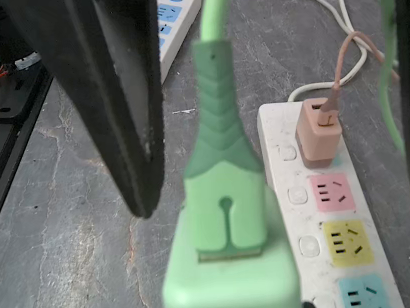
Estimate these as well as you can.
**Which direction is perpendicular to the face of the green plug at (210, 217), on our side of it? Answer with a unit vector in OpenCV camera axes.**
[-0.06, 0.29, -0.95]

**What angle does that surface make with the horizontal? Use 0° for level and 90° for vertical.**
52 deg.

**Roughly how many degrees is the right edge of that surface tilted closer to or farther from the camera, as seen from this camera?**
Closer to the camera by 3 deg.

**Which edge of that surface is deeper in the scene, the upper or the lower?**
The lower edge.

